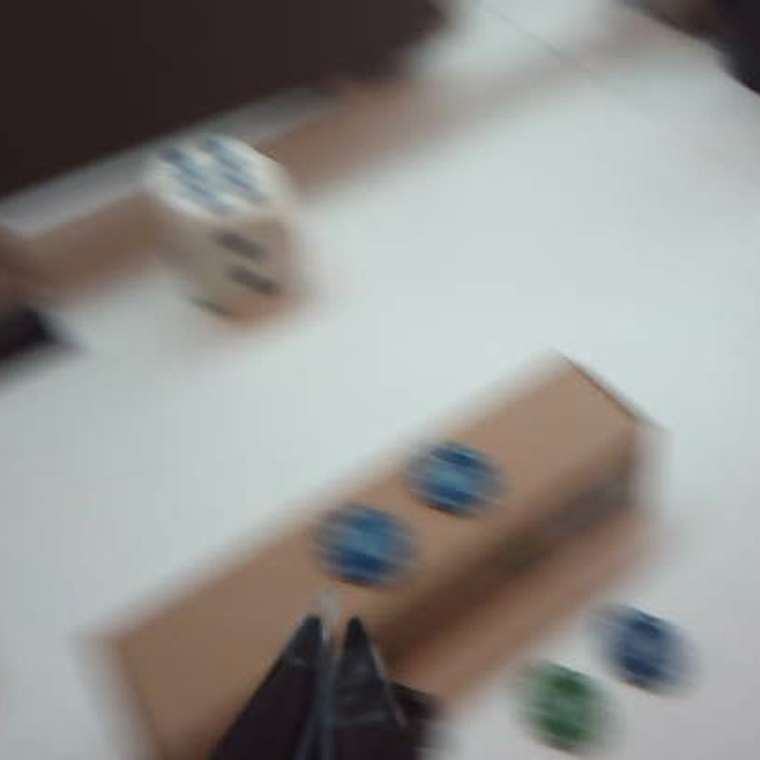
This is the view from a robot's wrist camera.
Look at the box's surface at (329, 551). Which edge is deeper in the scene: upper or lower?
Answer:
the upper edge
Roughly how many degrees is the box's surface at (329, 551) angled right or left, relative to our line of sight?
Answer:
10 deg left
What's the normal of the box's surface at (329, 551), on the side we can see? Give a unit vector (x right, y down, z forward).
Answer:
[-0.10, -0.62, -0.78]
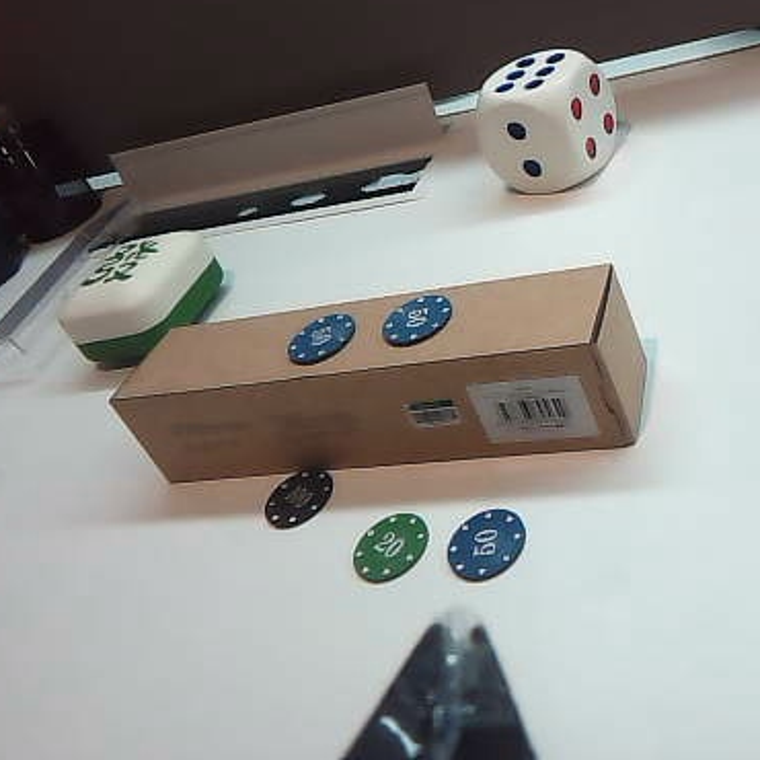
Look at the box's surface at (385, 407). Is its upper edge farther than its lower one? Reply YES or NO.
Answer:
NO
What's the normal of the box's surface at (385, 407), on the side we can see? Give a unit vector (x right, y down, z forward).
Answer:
[-0.35, 0.65, -0.68]
